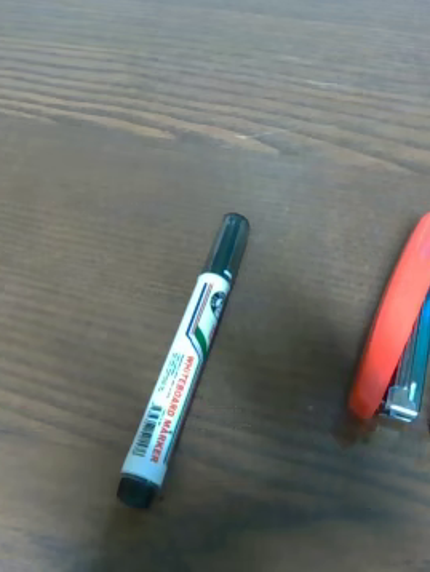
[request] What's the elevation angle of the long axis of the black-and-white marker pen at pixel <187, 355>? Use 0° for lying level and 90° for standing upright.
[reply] 1°
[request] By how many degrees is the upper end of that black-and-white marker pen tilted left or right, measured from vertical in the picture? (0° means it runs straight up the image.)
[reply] 21° right
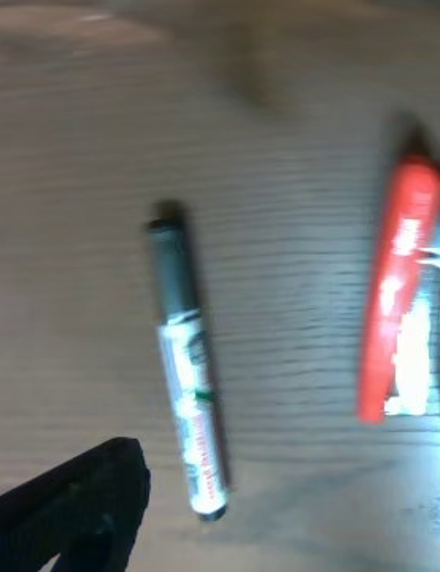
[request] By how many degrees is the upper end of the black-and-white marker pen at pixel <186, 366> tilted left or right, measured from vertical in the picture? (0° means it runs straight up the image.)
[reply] 8° left
